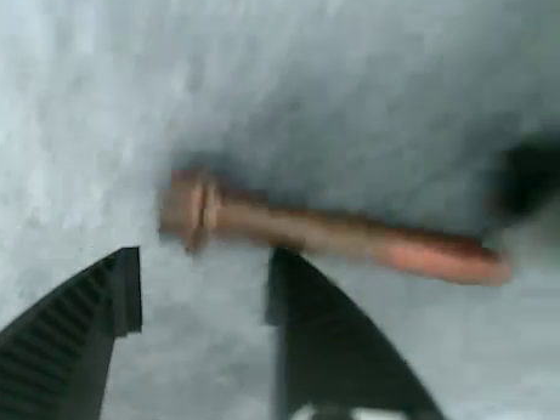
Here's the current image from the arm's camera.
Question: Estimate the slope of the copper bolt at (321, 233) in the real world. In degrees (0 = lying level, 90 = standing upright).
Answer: 1 degree

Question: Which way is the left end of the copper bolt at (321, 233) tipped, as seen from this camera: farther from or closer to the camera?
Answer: closer to the camera

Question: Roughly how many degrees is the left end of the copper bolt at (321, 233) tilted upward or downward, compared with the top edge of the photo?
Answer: 10 degrees upward

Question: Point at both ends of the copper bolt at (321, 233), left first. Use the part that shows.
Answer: (162, 204) and (510, 268)

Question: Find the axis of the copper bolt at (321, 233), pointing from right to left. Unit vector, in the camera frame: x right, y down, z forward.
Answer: x=-0.97, y=-0.17, z=-0.17

